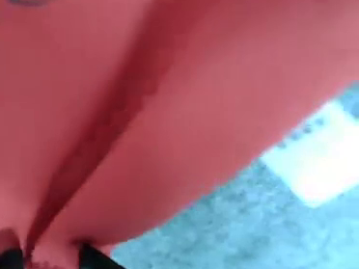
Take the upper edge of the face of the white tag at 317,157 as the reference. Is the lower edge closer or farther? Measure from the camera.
Farther.
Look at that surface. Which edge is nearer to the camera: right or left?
The left edge.
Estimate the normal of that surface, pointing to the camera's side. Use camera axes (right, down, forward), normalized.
[0.32, 0.45, -0.84]
